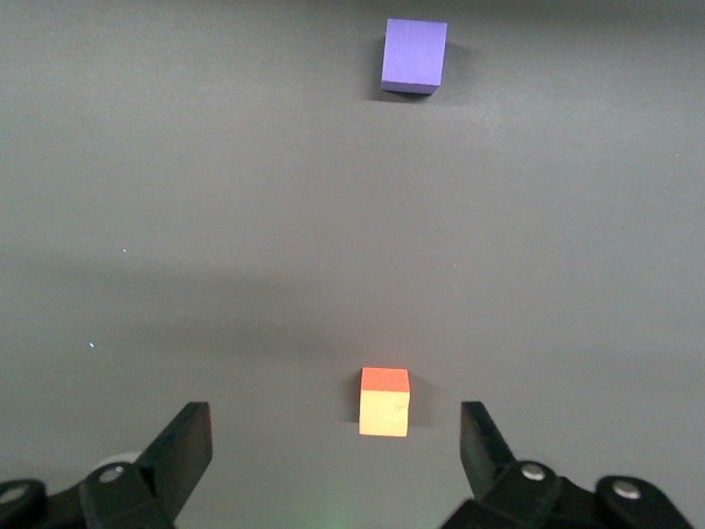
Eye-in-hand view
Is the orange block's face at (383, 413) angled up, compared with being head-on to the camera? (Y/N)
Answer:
N
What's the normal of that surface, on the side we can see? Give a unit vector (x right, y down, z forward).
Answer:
(-0.05, 0.20, -0.98)
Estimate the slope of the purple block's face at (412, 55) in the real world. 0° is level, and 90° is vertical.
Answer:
2°
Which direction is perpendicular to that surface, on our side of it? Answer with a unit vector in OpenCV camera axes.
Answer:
(-0.07, 0.27, -0.96)
